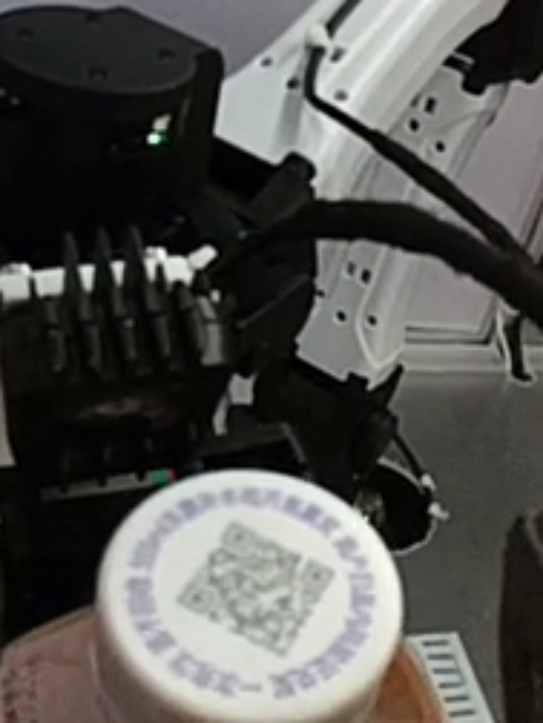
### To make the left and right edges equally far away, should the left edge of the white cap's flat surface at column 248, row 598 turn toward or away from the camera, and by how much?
Turn it 9° away from the camera.

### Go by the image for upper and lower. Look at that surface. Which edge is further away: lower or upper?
Upper.

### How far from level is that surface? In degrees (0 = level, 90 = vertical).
13°.

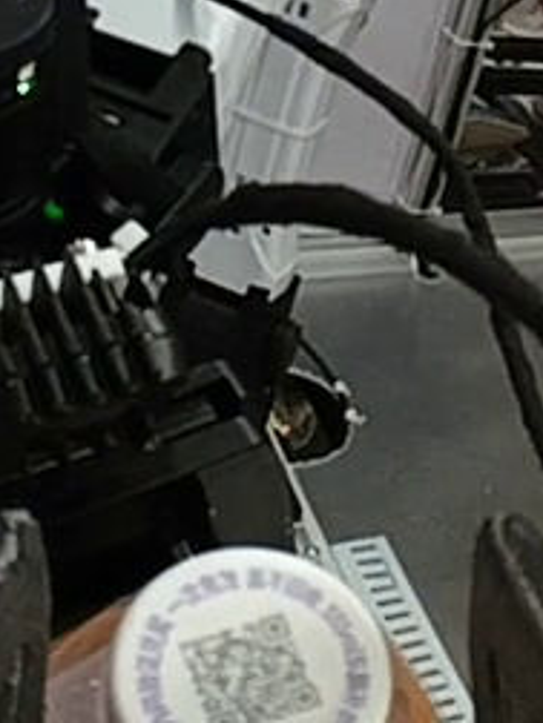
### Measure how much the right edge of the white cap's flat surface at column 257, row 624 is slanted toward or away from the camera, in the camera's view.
5° away.

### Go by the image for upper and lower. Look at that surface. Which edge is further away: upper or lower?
Upper.

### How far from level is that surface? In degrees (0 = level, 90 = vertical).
17°.

